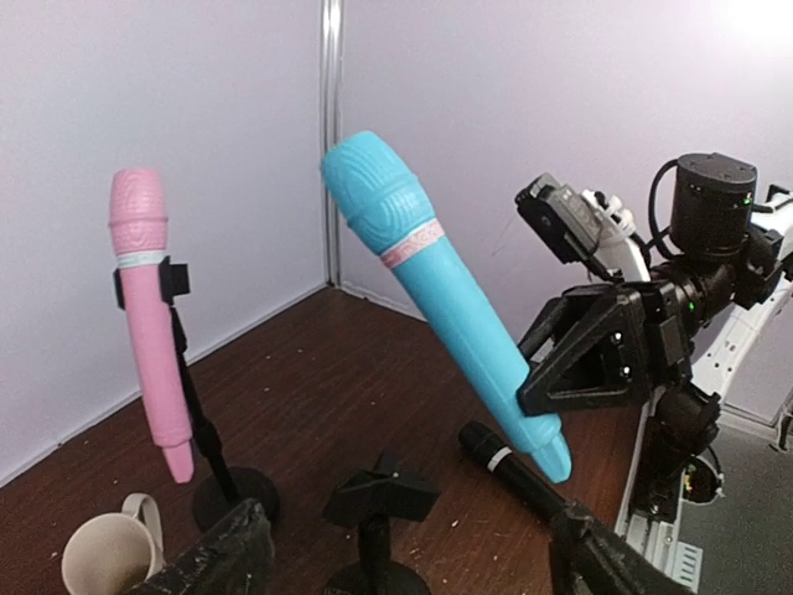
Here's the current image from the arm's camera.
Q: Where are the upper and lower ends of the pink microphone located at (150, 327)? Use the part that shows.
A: (137, 168) and (185, 482)
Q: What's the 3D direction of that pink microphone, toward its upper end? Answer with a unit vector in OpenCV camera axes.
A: x=-0.06, y=-0.99, z=-0.14
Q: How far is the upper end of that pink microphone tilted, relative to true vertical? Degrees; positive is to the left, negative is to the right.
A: -9
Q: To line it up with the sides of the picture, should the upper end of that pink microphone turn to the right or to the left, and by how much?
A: Turn it to the right by 9°
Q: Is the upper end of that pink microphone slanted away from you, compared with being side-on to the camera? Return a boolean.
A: False
